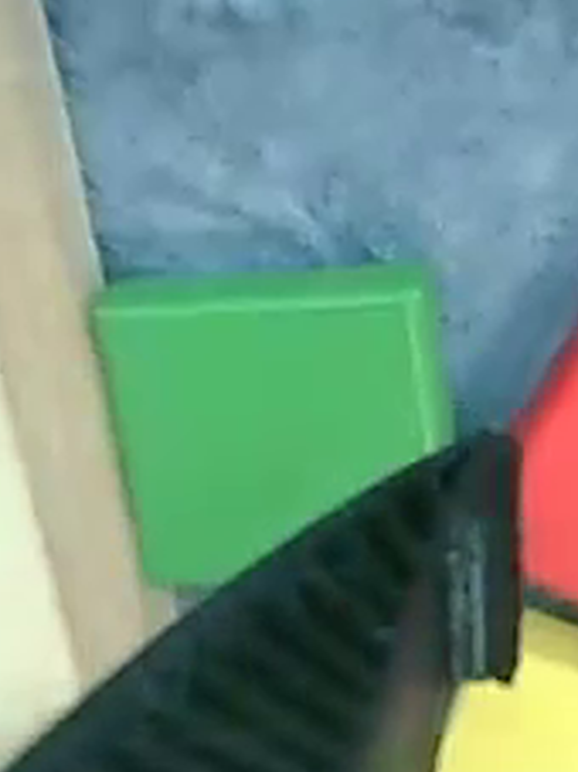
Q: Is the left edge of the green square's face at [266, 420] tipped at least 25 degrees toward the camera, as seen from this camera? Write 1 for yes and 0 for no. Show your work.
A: Normal (right, down, forward): (-0.25, 0.45, -0.86)
Result: 0
